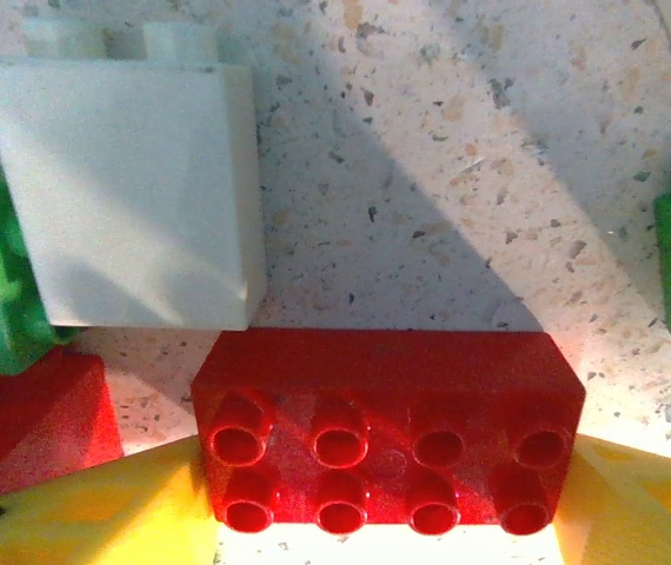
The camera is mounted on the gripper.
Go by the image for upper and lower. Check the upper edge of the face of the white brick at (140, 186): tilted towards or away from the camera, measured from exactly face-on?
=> Towards.
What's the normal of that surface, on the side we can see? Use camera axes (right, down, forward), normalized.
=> [-0.06, 0.40, -0.92]
